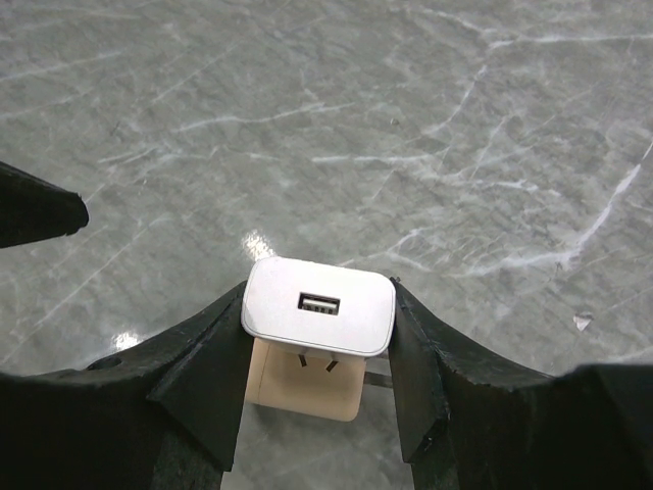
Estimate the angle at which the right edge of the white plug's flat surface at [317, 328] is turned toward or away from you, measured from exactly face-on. 1° toward
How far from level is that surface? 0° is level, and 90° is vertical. 6°
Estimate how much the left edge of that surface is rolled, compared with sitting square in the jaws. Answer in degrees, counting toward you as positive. 2
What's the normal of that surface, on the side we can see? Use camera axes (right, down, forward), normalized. [0.00, -0.28, -0.96]
